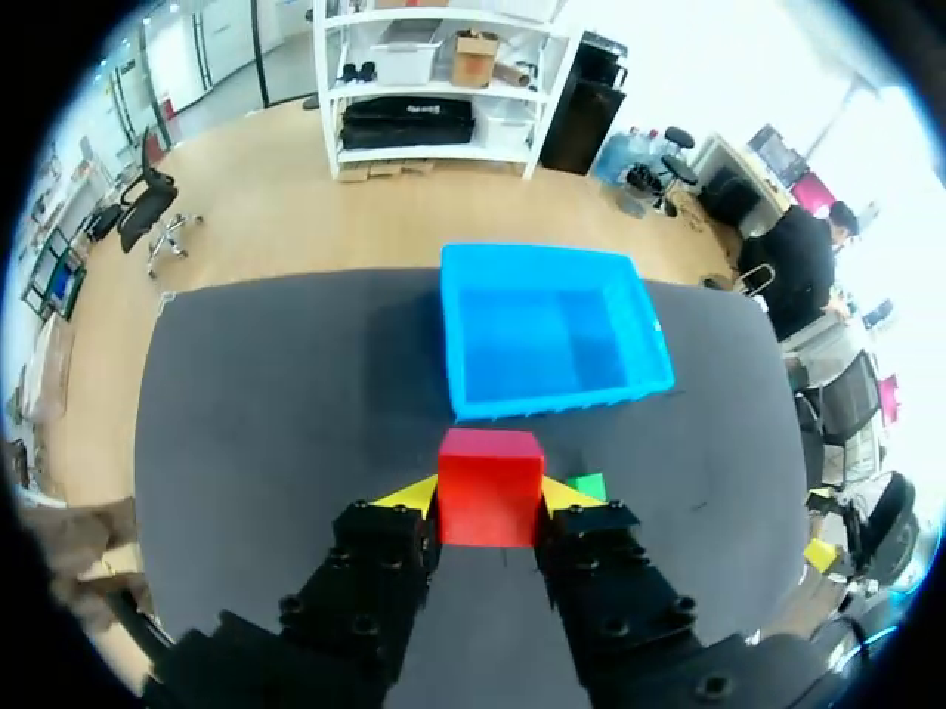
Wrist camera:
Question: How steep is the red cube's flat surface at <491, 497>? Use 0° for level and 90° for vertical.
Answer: 25 degrees

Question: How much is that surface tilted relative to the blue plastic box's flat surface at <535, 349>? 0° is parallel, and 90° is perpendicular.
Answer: 23 degrees

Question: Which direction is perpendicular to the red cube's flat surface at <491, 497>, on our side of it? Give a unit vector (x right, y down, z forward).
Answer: [-0.02, 0.00, -1.00]

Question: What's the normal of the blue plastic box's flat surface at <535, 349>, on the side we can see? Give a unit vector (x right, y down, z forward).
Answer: [0.15, -0.36, -0.92]

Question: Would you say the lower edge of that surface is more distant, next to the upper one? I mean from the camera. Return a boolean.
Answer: False

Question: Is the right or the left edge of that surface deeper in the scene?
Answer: The right edge

